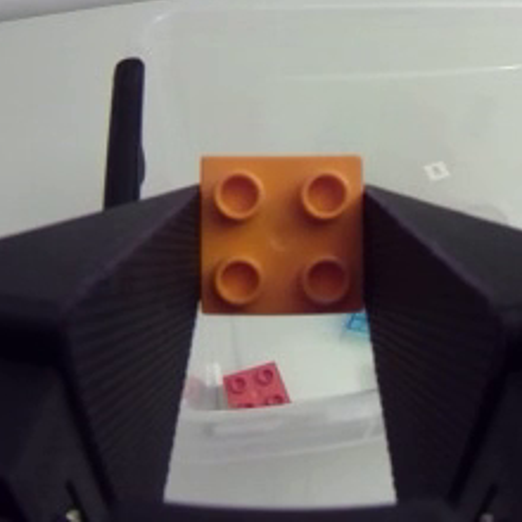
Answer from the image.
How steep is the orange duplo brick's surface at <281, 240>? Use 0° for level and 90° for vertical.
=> 34 degrees
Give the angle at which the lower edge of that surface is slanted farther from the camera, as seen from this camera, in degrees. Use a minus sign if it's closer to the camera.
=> 5
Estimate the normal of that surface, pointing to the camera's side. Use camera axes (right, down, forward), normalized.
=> [-0.03, 0.12, -0.99]
